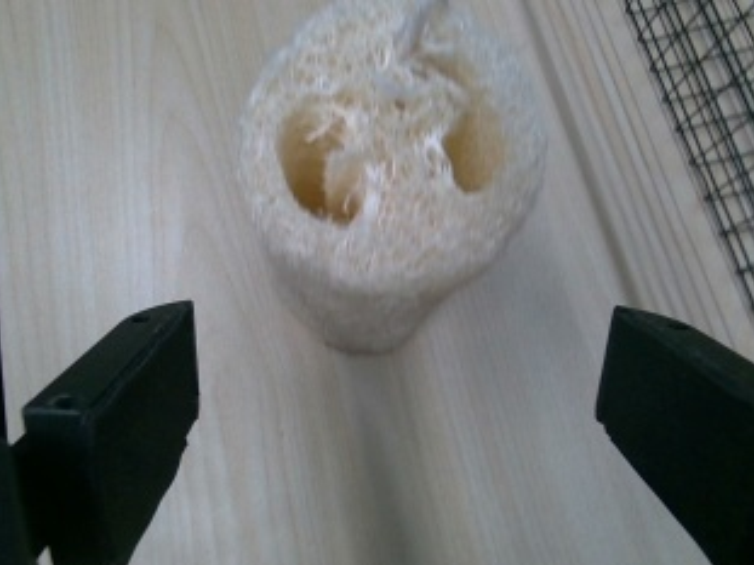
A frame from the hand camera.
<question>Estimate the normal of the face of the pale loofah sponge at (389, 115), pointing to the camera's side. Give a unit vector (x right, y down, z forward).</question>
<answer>x=0.01, y=-0.05, z=-1.00</answer>
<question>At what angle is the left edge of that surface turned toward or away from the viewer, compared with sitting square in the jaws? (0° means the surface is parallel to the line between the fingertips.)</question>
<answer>away by 3 degrees</answer>
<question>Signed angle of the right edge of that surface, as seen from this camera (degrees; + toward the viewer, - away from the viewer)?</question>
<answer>-1</answer>
